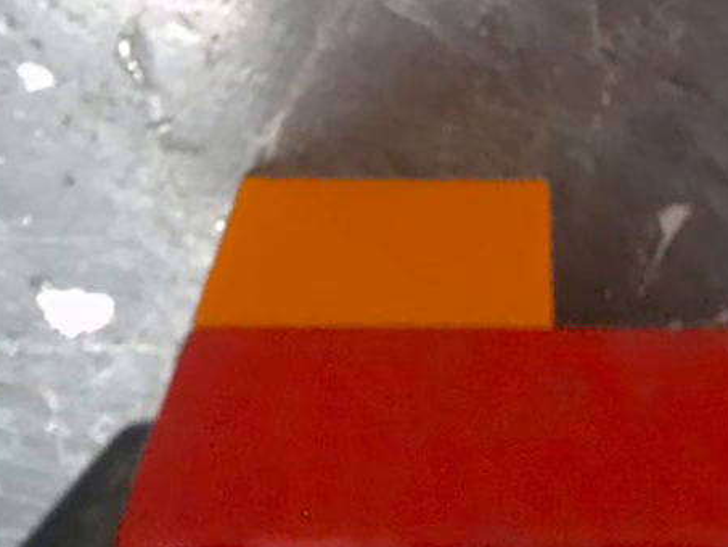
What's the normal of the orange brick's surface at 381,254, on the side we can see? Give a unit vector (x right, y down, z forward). x=-0.06, y=-0.63, z=-0.77
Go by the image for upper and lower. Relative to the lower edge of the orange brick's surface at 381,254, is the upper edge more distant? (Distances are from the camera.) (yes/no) yes
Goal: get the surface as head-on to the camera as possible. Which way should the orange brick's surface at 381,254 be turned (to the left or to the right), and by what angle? turn it 4 deg right
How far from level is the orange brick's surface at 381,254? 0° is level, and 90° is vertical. 81 deg
